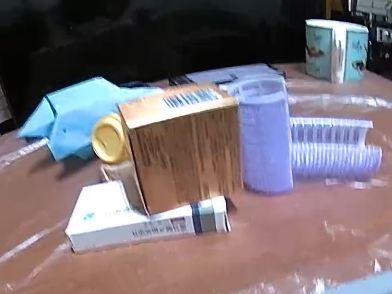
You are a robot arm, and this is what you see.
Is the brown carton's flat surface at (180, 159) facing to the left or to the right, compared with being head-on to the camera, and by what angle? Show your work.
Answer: Normal (right, down, forward): x=0.29, y=0.39, z=-0.87
Result: Right by 17°.
